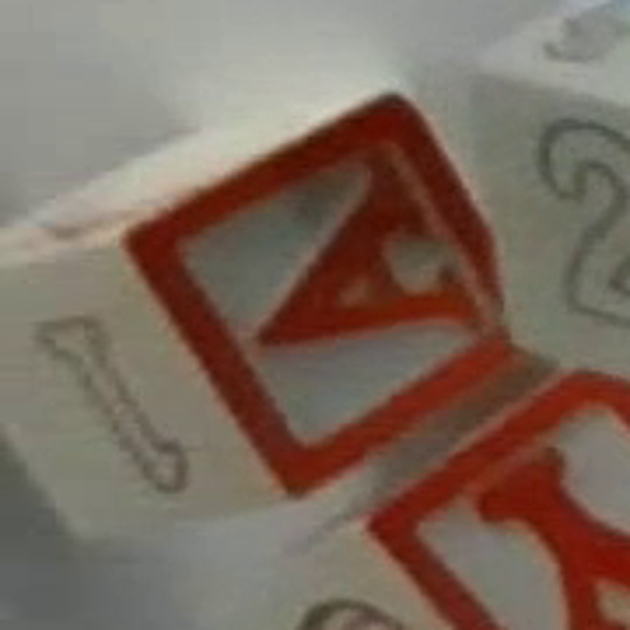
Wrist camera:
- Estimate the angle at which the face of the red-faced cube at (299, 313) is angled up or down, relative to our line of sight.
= up by 7 deg
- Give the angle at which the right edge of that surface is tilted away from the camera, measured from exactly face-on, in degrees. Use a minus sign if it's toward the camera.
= 34
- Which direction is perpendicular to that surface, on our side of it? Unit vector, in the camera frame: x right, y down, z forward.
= [0.56, -0.10, -0.82]
